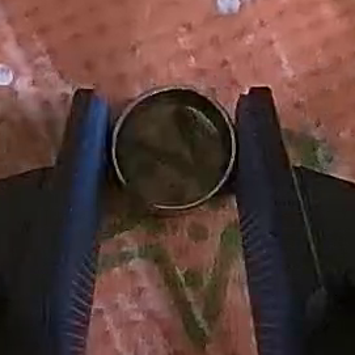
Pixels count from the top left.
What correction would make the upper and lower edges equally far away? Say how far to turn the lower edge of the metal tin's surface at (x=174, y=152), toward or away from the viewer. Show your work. Normal (right, down, forward): [0.03, -0.10, -0.99]
Result: Turn it 8 degrees away from the viewer
